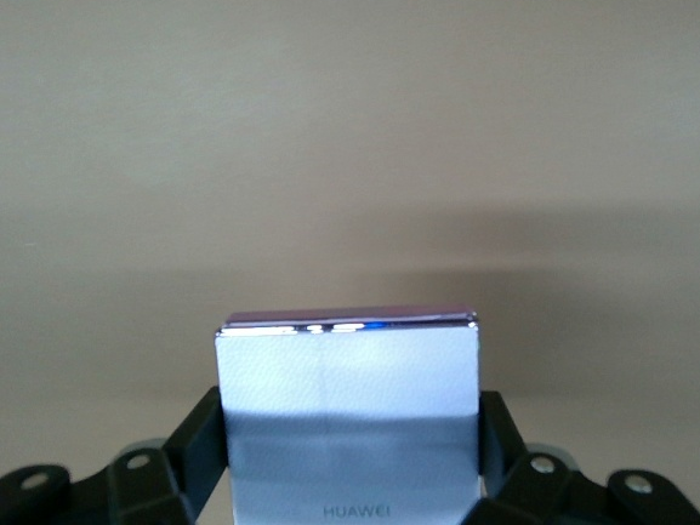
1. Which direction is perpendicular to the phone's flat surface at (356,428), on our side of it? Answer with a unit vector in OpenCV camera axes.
[-0.12, 0.15, -0.98]
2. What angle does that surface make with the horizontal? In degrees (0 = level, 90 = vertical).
4°
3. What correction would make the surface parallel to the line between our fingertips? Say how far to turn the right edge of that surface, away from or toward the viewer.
turn it away from the viewer by 3°
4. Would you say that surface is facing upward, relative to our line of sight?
no
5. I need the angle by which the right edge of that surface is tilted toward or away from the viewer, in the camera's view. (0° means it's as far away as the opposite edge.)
toward the viewer by 7°
